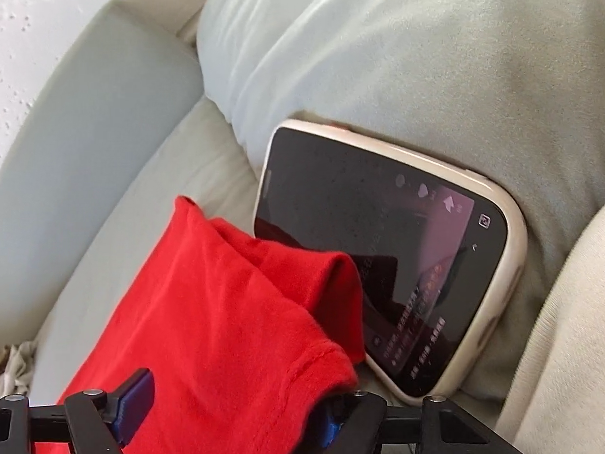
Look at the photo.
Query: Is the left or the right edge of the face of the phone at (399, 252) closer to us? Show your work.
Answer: Normal (right, down, forward): [-0.82, -0.07, -0.57]
Result: The right edge
